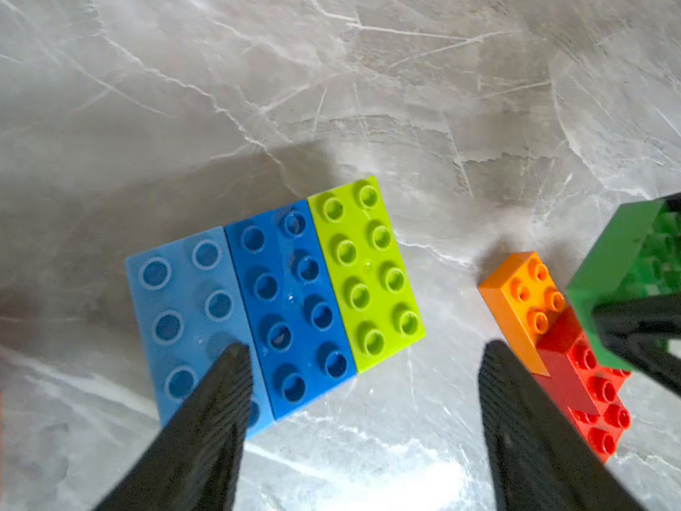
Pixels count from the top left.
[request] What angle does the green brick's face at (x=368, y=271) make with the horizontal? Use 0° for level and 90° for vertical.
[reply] 1 deg
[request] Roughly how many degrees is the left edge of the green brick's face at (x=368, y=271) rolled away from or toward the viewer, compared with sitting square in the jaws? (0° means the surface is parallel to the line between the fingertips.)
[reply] toward by 23 deg
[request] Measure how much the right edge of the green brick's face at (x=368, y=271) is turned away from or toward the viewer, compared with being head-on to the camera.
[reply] away by 23 deg
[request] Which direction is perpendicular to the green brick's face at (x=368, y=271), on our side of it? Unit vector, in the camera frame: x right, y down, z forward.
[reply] [0.34, -0.04, -0.94]
